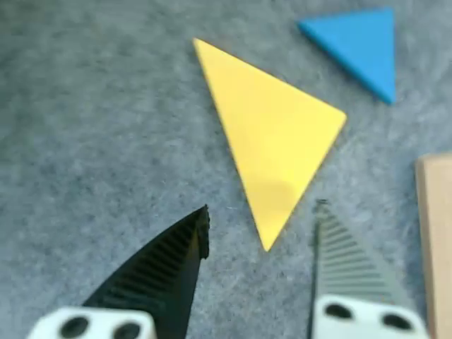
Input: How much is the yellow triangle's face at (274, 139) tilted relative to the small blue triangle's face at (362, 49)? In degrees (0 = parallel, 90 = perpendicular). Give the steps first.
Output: Normal (right, down, forward): x=-0.12, y=0.19, z=-0.97
Other normal: x=-0.14, y=0.21, z=-0.97
Result: 2 degrees
